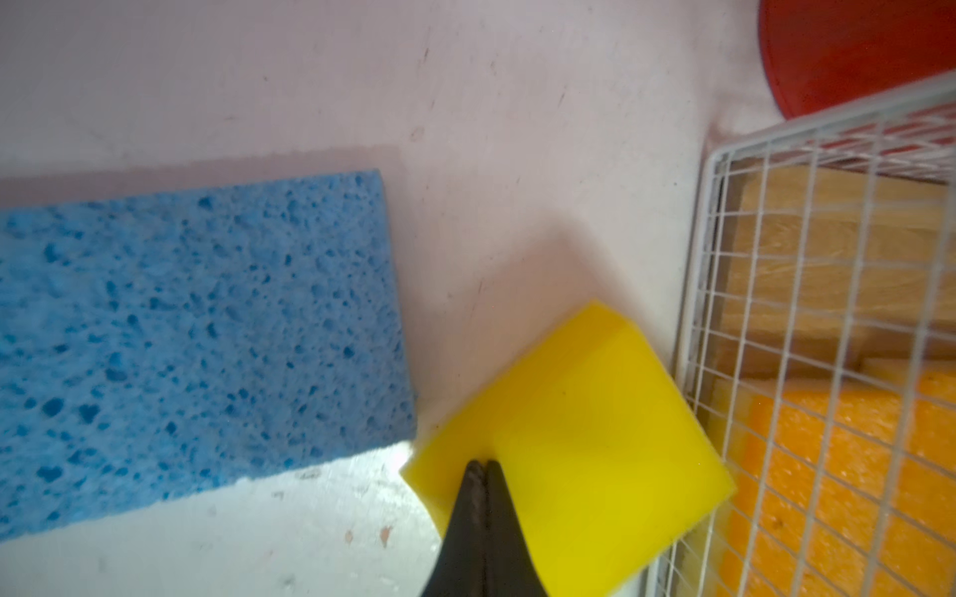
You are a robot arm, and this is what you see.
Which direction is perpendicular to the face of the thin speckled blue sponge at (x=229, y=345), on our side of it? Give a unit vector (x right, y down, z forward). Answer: (0.19, 0.19, -0.96)
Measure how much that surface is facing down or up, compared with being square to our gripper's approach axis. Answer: 17 deg up
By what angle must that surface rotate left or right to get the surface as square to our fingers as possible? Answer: Turn it 11 deg left
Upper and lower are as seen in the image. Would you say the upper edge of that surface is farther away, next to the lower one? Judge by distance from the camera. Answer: No
